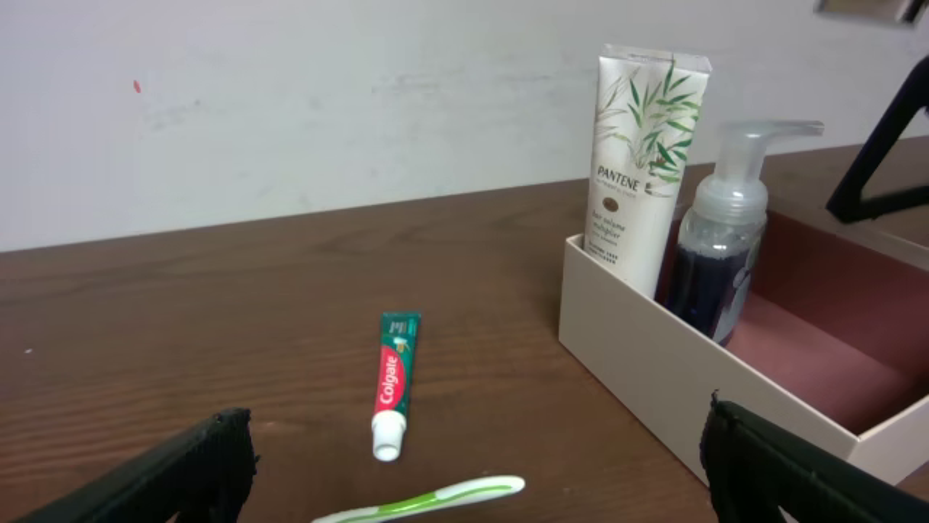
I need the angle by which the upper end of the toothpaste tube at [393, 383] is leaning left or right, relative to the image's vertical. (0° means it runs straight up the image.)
5° right
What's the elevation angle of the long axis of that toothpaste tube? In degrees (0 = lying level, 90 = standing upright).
3°
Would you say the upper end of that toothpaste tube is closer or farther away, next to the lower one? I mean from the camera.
farther away
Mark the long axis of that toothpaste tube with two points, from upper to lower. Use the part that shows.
[400, 311] and [387, 461]
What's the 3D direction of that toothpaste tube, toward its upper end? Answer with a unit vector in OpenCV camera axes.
(-0.07, -0.47, 0.88)
